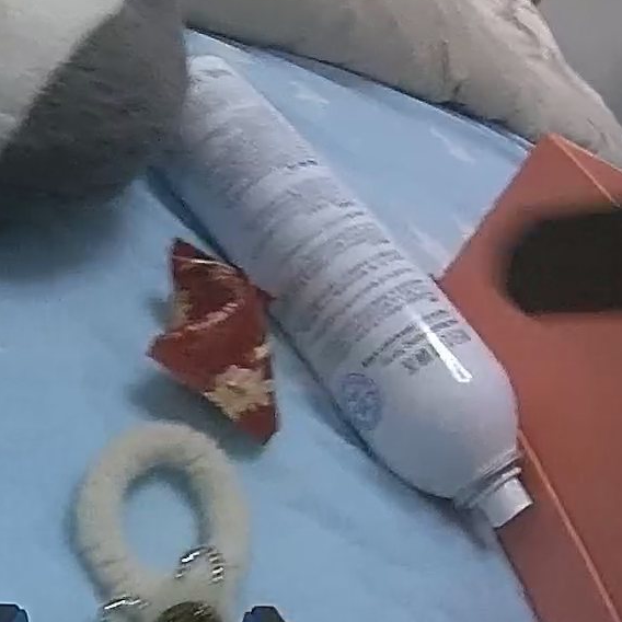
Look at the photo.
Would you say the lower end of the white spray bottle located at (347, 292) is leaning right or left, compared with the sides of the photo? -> right
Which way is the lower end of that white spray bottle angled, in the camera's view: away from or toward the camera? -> toward
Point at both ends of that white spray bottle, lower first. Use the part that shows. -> (507, 521) and (171, 75)
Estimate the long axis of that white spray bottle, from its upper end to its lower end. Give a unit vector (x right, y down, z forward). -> x=0.55, y=0.76, z=-0.35
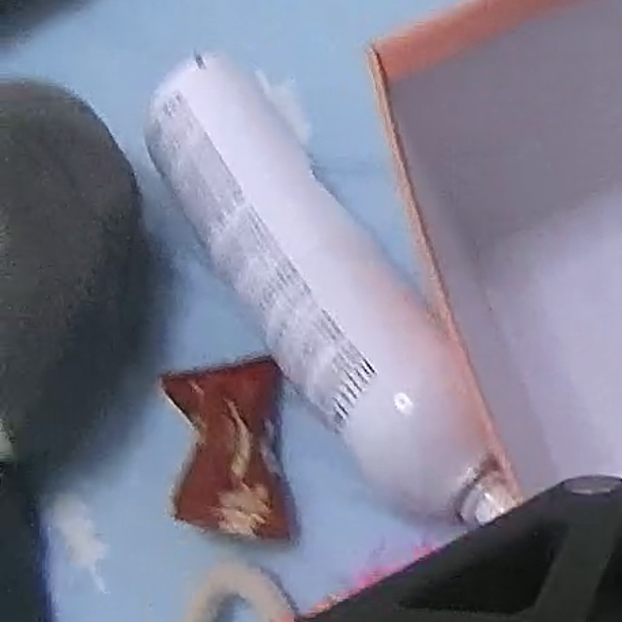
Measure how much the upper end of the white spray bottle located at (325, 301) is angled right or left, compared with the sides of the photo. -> left by 33 degrees
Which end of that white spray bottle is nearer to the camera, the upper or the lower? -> lower
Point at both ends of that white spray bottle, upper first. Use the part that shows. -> (188, 59) and (492, 524)
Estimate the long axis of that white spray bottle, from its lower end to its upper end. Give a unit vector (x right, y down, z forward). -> x=-0.49, y=-0.68, z=0.54
